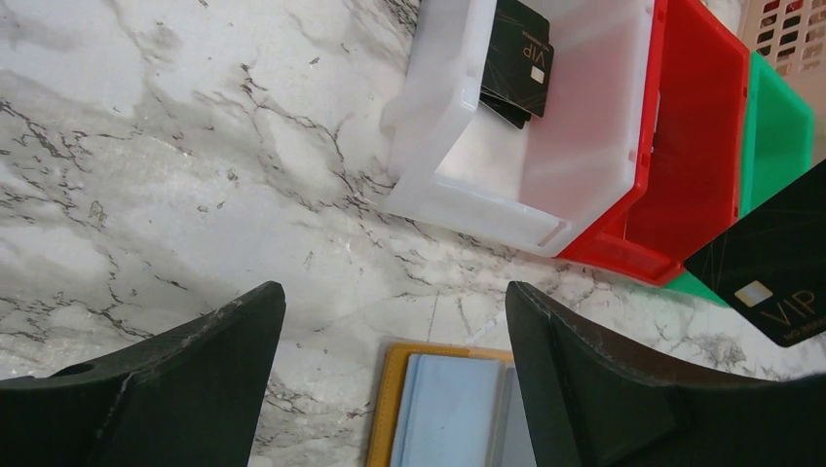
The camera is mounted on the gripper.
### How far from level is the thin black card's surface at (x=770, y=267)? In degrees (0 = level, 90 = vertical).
74 deg

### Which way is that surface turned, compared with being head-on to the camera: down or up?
down

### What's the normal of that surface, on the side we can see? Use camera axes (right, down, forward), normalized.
x=-0.65, y=0.29, z=-0.71

